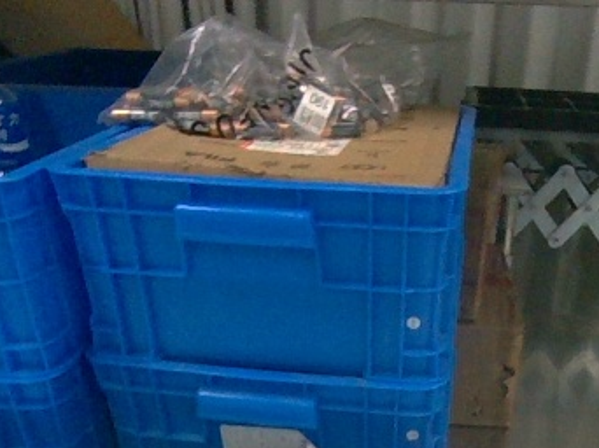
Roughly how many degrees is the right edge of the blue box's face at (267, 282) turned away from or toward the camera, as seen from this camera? Toward the camera by 15 degrees
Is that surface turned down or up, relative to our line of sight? Down
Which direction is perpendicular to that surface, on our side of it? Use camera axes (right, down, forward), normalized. (-0.21, 0.29, -0.93)
